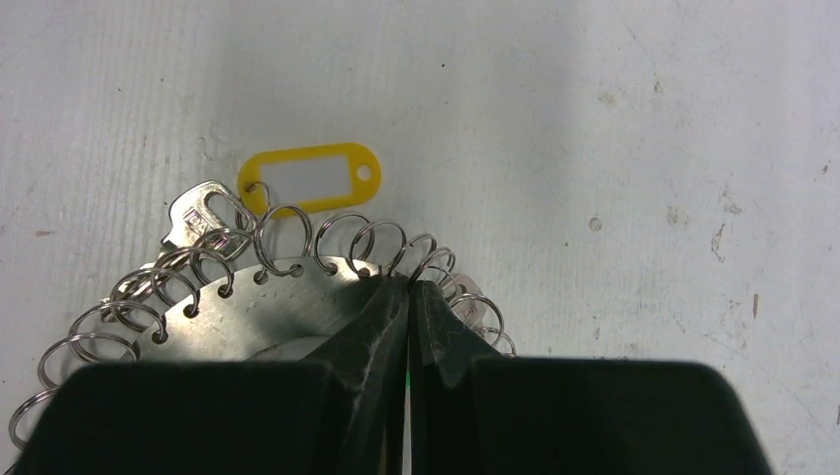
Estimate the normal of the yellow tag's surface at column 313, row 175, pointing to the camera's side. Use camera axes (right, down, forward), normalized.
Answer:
[0.33, -0.05, -0.94]
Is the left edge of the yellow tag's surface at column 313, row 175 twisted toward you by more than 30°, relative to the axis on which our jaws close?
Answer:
no
